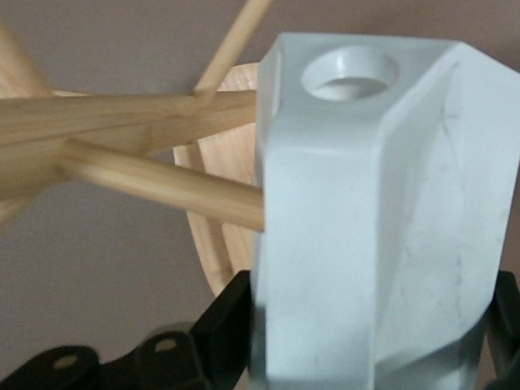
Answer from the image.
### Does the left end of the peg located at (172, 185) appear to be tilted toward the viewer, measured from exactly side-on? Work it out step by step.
Ends: left (62, 154); right (268, 212)
Axis, right to left (right, down, forward): (-0.84, -0.25, 0.47)
Result: nope

